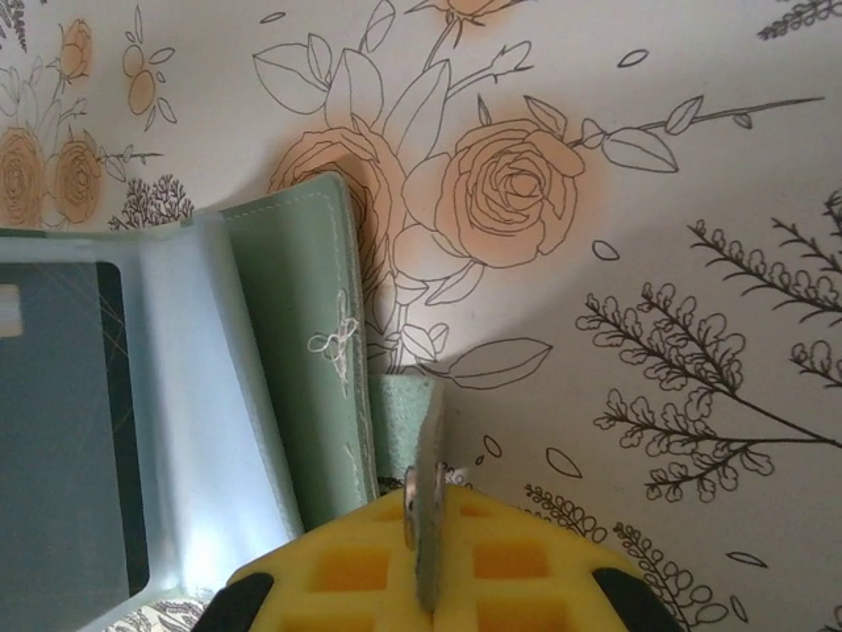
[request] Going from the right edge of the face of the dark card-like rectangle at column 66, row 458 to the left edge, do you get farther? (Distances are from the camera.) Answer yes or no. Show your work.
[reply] Normal (right, down, forward): (0.82, 0.04, -0.57)
Result: No
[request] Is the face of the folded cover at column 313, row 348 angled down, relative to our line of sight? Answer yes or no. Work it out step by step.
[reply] Normal (right, down, forward): (-0.51, 0.09, -0.85)
Result: Yes
